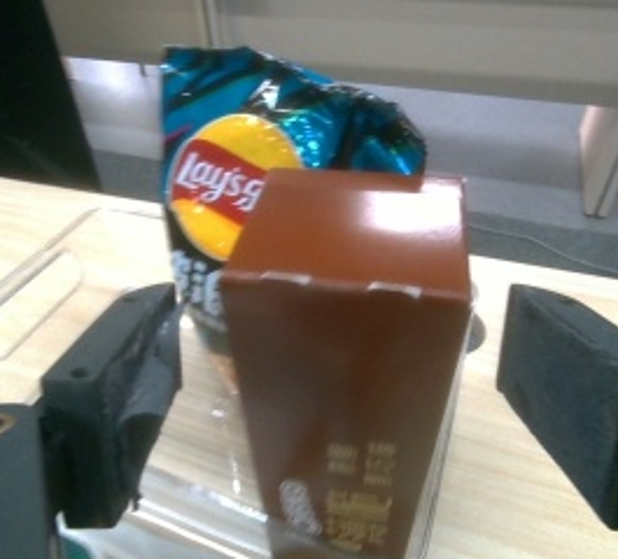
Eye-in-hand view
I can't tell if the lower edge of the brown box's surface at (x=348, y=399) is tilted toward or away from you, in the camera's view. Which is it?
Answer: away
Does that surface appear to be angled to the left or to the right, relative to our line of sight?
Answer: left
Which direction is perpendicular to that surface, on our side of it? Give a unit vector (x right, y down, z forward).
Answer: (-0.17, 0.65, -0.74)
